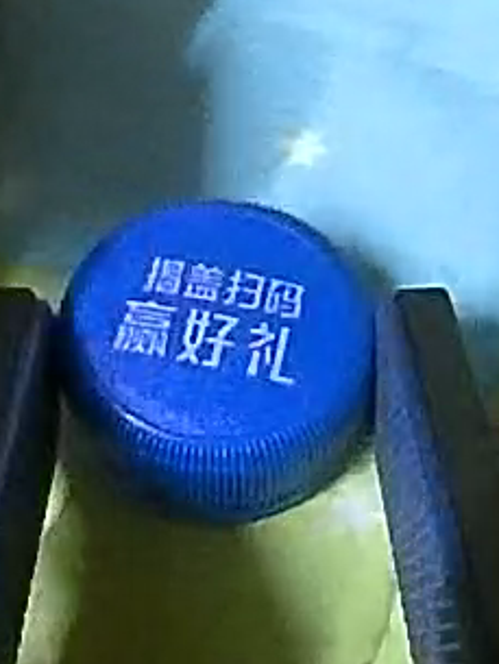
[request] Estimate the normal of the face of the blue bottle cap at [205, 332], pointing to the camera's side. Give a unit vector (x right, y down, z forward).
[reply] [0.03, -0.50, -0.86]
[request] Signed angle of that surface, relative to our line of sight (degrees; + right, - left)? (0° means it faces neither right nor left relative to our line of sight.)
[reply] 1
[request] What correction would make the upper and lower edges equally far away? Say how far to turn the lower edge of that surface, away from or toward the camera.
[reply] turn it 30 degrees away from the camera
